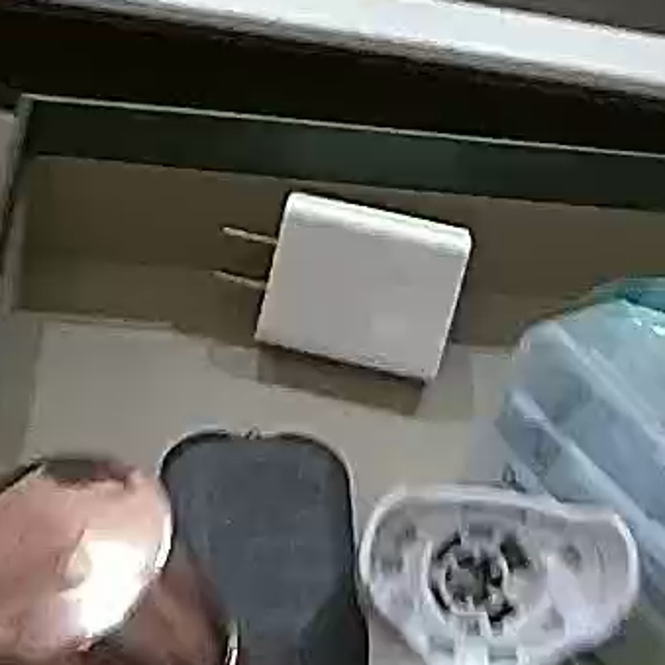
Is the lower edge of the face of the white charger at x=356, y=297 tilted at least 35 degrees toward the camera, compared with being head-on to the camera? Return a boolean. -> False
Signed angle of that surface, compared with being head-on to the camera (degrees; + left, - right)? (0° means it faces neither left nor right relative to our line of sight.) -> -2
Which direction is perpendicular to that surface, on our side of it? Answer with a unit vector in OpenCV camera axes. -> [0.01, 0.29, -0.96]
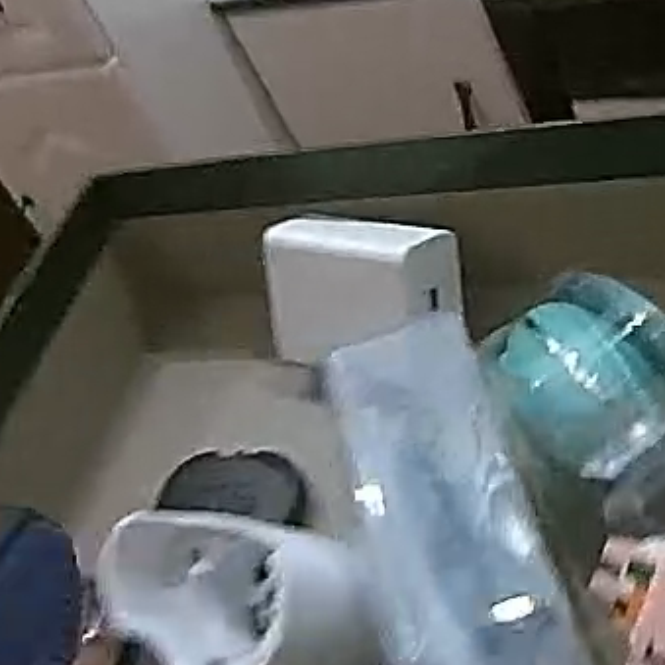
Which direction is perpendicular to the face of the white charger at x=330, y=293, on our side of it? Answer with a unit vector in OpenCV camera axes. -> [-0.60, 0.29, -0.75]
